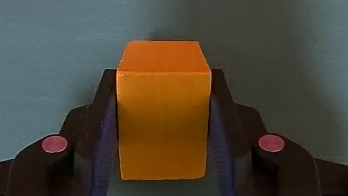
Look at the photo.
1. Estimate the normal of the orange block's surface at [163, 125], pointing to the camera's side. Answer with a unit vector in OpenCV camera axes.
[0.04, 0.43, -0.90]
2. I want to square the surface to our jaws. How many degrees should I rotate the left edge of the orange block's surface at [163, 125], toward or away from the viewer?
0 degrees
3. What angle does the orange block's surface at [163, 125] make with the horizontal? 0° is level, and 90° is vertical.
51 degrees
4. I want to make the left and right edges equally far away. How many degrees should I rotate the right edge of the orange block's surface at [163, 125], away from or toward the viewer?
turn it 1 degree toward the viewer
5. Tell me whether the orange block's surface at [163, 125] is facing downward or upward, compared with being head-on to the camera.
down
